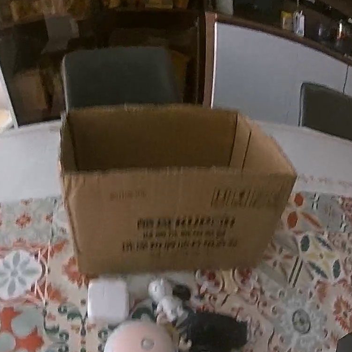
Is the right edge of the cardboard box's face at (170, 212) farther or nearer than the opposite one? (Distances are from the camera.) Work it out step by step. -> Normal (right, down, forward): x=0.21, y=0.59, z=-0.78
Result: Farther.
